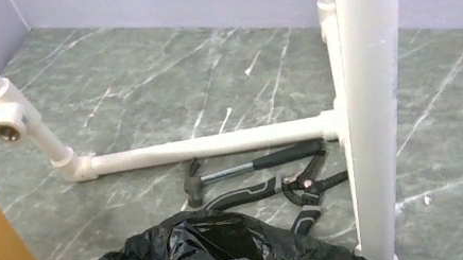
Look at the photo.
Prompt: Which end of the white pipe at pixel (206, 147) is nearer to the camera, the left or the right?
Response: the right end

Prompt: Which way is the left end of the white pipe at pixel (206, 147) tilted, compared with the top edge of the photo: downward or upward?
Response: downward

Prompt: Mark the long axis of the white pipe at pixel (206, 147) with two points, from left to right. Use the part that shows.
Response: (83, 168) and (333, 125)

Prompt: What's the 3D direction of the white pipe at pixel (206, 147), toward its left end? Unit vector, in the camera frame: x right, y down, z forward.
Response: [-0.96, 0.16, 0.21]

